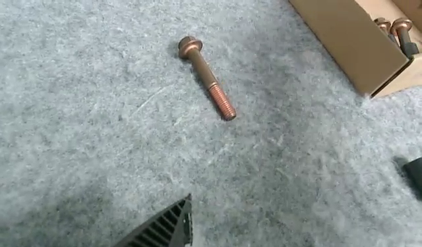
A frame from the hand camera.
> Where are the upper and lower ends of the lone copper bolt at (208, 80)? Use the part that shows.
(183, 38) and (232, 119)
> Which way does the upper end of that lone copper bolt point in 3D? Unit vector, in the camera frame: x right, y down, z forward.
x=-0.46, y=-0.80, z=0.39
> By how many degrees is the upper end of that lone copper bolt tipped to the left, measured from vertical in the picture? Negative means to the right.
31
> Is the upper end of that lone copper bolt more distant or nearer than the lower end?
More distant
